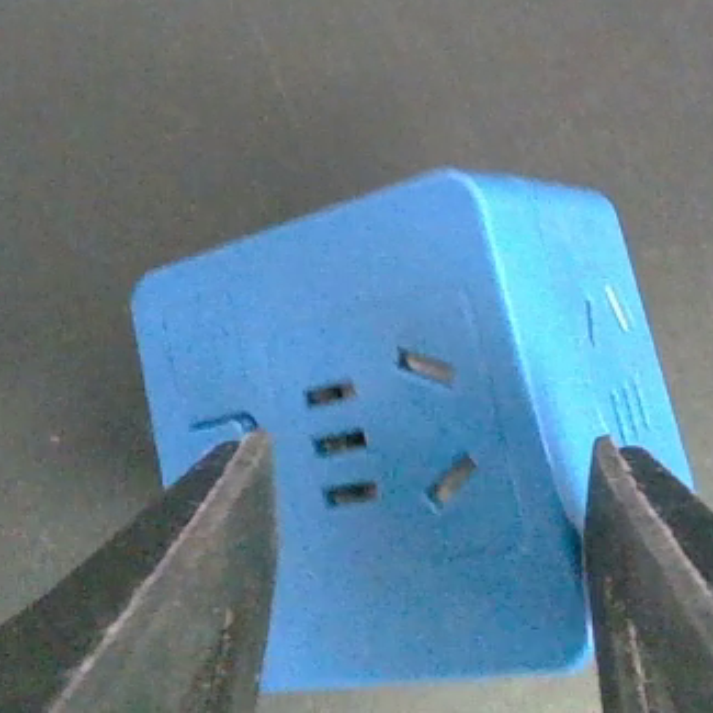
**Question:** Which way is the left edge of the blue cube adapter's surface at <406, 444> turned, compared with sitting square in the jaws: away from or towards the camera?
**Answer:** Away from the camera

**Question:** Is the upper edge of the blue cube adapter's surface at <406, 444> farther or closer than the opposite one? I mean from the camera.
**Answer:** Closer

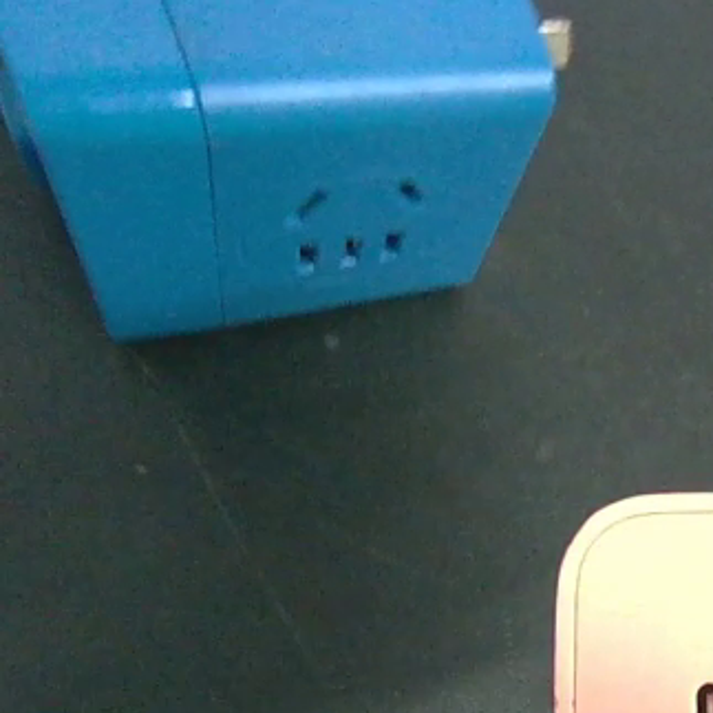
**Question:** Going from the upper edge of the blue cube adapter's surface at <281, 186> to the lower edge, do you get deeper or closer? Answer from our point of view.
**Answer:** Deeper

